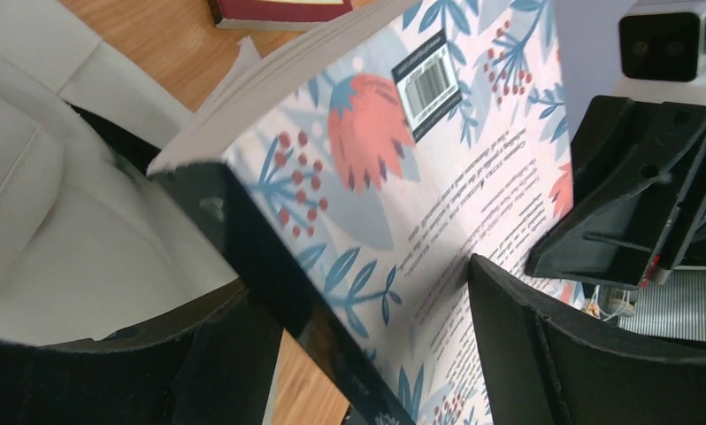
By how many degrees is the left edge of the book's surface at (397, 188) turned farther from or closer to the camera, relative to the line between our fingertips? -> closer to the camera by 43°
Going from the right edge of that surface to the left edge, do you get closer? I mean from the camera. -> yes
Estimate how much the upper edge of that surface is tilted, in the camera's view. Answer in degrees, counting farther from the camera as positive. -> -12
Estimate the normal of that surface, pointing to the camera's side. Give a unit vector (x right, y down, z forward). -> [0.63, 0.19, -0.75]
